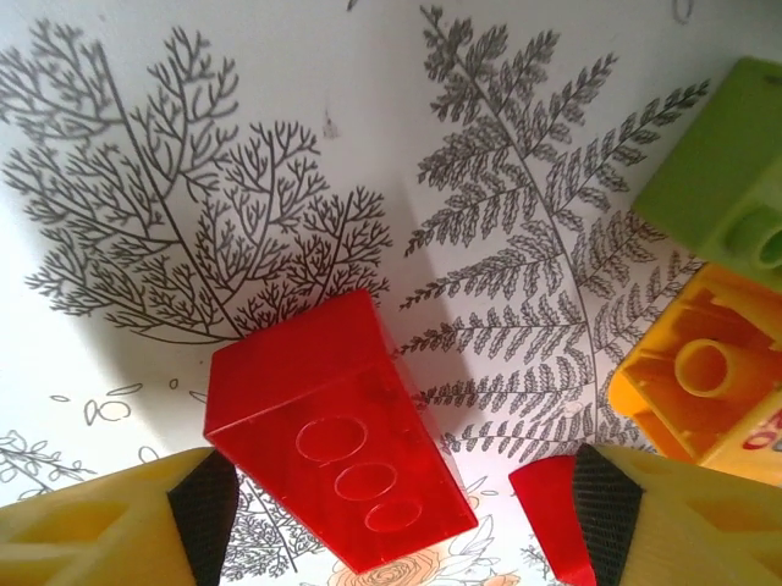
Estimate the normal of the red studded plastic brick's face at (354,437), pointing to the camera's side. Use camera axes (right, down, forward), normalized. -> x=0.23, y=0.56, z=-0.79
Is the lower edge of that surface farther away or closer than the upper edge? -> farther away
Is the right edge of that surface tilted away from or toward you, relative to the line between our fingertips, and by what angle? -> 14 degrees away
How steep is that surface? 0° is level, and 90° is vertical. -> 1 degree
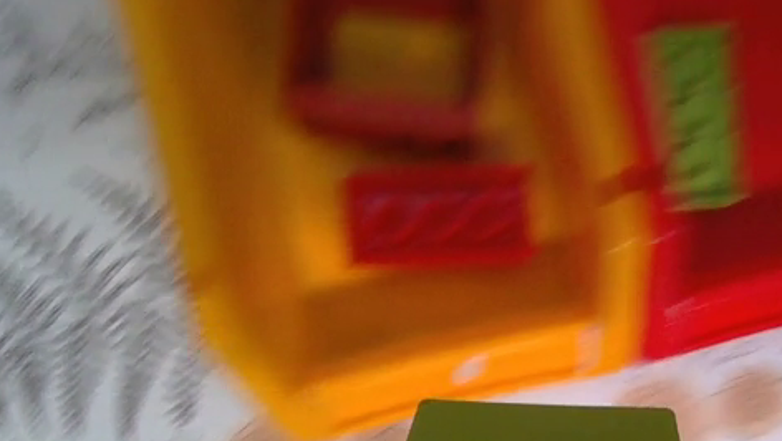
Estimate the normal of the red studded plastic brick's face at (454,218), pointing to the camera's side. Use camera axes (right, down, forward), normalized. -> x=-0.09, y=0.01, z=-1.00
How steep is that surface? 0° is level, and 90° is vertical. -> 8 degrees
